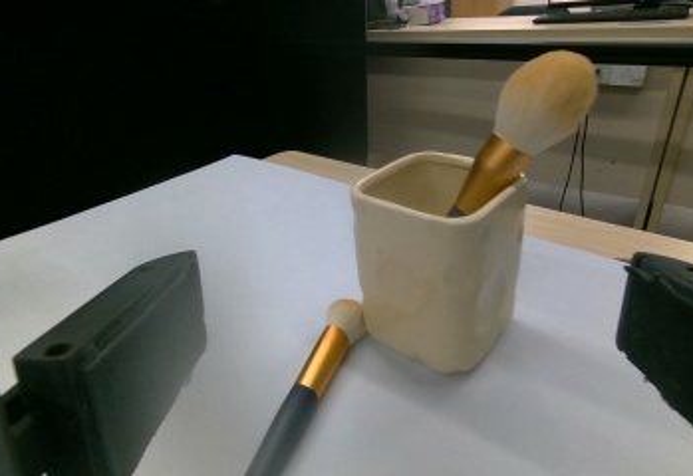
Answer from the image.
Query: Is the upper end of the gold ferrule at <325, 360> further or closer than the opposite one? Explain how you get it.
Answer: Ends: upper <341, 329>; lower <308, 392>
Axis, lower to upper (right, down, forward): [0.38, -0.56, 0.73]
Result: Further.
